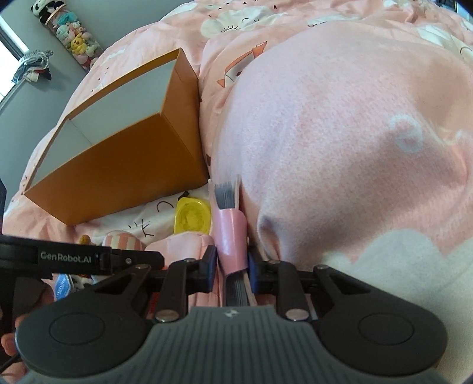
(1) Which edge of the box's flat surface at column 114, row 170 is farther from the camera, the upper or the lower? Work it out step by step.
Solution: Normal (right, down, forward): (0.10, 0.79, -0.60)
Result: The lower edge.
